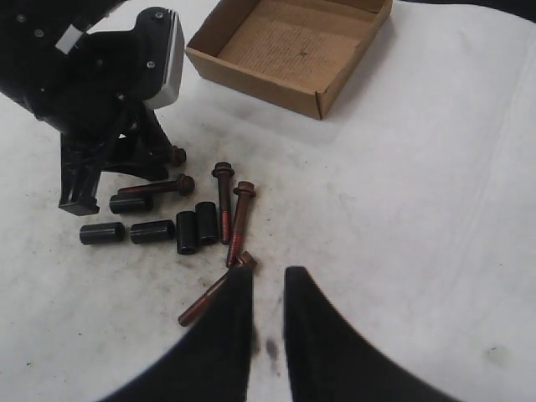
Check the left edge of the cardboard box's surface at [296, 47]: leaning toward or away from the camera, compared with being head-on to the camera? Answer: away from the camera
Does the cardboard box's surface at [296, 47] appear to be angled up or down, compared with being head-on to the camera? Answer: up
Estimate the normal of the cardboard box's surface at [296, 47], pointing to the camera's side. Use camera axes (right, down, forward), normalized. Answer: (-0.20, -0.42, -0.88)
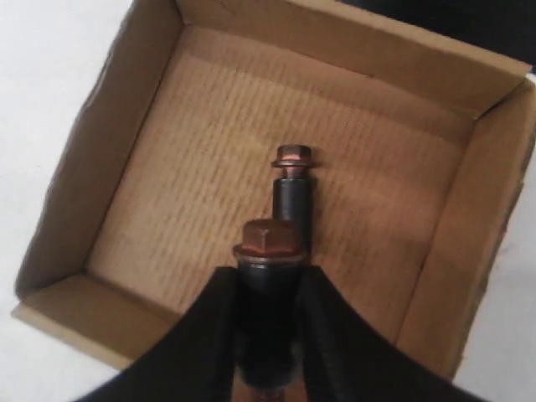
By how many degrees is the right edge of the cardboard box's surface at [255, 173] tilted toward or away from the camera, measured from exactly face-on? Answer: 7 degrees toward the camera
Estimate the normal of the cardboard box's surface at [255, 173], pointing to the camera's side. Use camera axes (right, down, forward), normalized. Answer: (-0.08, -0.06, -0.99)
